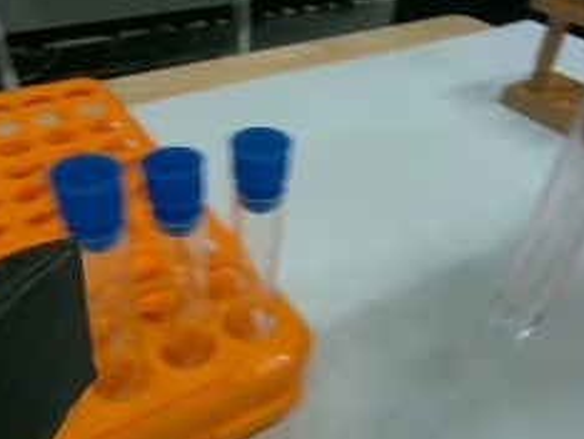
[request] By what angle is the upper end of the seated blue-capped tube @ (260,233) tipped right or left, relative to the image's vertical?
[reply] right by 2 degrees
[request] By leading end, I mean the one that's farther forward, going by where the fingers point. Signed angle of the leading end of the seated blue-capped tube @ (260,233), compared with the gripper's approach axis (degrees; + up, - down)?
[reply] -63
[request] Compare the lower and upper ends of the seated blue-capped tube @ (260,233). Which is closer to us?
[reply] upper
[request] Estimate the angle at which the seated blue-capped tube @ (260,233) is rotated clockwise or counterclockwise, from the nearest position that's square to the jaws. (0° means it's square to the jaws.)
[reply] clockwise by 5 degrees
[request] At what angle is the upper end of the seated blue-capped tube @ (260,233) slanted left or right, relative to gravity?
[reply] right by 1 degree
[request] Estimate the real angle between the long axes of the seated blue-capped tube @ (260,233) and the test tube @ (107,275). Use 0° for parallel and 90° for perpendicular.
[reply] 3 degrees
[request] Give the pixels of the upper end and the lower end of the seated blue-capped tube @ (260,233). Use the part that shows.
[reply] (263,127) and (257,338)
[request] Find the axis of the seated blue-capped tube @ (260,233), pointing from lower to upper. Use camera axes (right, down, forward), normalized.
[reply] x=0.06, y=-0.74, z=-0.67
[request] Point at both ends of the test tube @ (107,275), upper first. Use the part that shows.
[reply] (83,154) and (132,396)
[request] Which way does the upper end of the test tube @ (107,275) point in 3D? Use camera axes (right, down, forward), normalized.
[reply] x=0.11, y=-0.72, z=-0.69
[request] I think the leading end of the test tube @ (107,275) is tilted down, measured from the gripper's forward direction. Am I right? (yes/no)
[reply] yes
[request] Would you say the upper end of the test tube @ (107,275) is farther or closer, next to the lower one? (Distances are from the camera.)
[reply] closer
